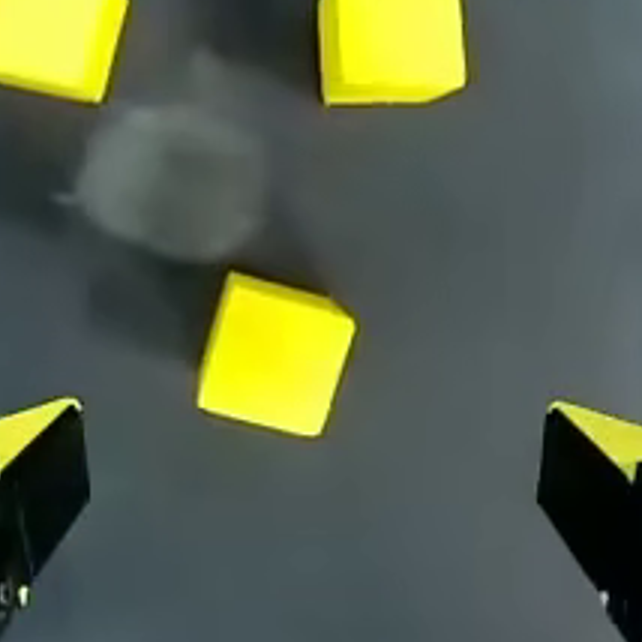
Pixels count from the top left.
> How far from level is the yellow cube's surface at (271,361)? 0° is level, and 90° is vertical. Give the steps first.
Normal (right, down, forward): x=0.12, y=0.18, z=-0.98
Up: x=0.16, y=0.19, z=-0.97
Result: 3°.
